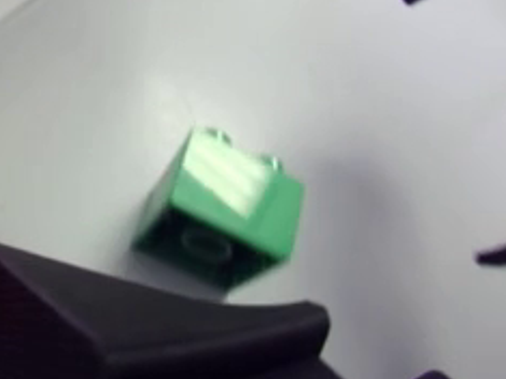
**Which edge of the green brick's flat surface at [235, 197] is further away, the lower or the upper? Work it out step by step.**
Normal (right, down, forward): x=0.45, y=-0.40, z=-0.80
Result: upper

